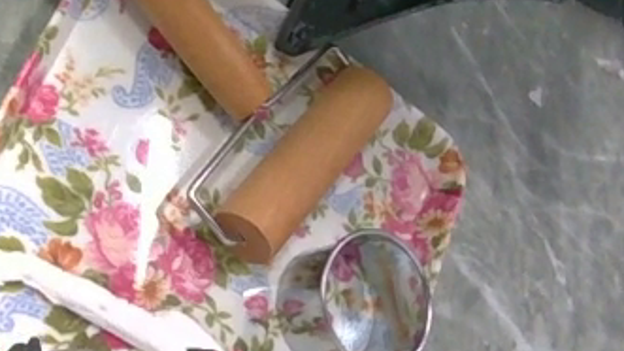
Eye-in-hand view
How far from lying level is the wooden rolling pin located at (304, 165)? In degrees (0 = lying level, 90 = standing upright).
2 deg.
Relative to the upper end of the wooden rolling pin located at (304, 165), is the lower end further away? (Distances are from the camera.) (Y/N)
N
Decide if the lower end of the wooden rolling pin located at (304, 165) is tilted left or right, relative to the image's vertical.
Left.
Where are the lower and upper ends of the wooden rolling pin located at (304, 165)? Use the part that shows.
(234, 251) and (377, 74)
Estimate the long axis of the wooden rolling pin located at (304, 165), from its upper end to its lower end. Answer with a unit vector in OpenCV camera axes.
x=-0.49, y=0.62, z=-0.62
